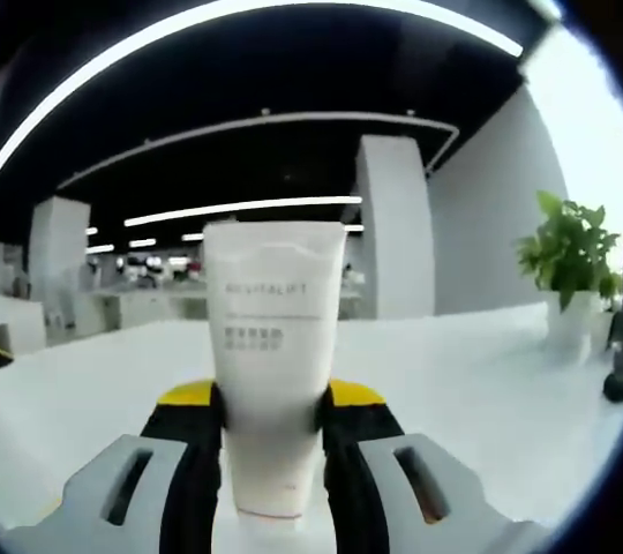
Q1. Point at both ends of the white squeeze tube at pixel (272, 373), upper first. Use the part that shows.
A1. (275, 220) and (269, 521)

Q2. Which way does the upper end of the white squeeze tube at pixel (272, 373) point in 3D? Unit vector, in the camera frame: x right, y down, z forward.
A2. (0.02, -1.00, -0.04)

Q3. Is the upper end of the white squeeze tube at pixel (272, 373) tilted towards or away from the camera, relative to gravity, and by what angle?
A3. Towards by 3°

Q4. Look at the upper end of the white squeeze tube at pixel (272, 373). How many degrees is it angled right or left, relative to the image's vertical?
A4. Right by 1°

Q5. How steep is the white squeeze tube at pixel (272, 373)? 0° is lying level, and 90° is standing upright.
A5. 86°

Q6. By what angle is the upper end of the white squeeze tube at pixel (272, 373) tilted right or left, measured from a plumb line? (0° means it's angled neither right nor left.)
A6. Right by 3°

